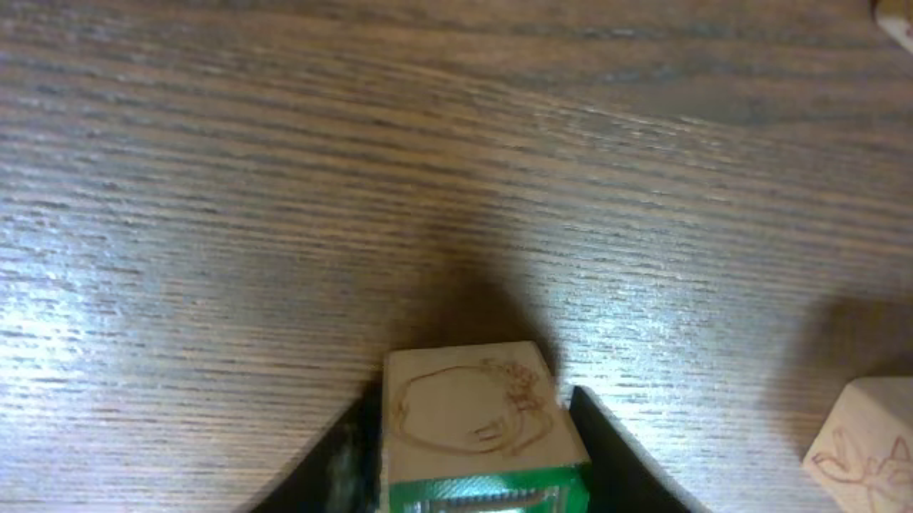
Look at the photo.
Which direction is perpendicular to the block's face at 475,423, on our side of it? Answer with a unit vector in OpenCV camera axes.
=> (0.01, -0.82, -0.57)
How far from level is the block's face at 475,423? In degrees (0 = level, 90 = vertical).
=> 80 deg
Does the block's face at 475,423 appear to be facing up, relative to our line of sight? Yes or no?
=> Yes
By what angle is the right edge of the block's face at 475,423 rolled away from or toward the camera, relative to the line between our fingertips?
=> 0 deg
